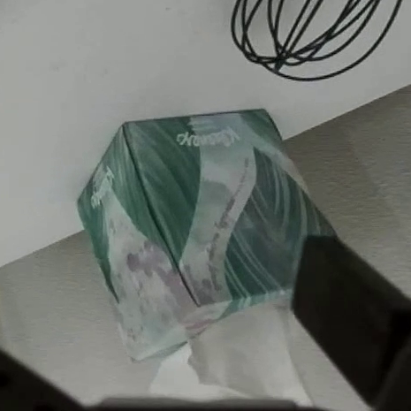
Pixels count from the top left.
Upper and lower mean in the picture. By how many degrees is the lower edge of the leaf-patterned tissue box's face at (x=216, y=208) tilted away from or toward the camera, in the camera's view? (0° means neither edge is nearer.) toward the camera by 28°
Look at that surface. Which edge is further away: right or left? the right edge
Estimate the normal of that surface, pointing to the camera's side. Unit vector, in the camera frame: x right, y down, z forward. [0.36, -0.44, -0.82]
